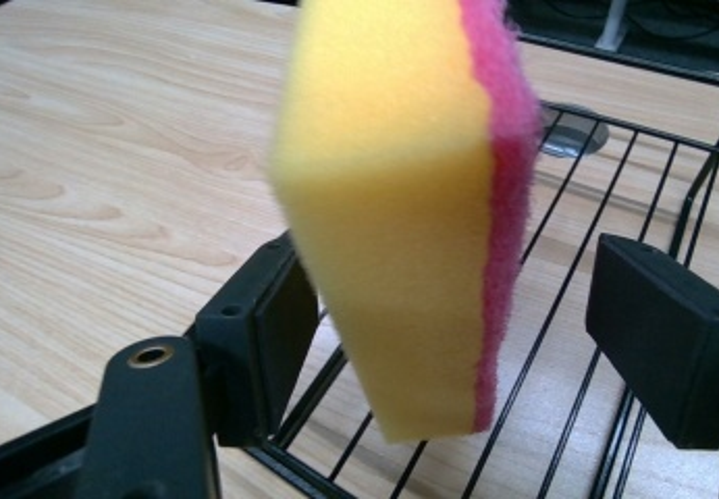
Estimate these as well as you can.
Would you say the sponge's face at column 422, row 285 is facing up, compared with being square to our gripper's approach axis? no
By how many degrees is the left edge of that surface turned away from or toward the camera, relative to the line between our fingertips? toward by 3°
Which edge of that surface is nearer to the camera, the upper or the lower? upper
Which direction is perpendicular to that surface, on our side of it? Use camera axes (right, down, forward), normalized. (-0.02, 0.79, -0.62)
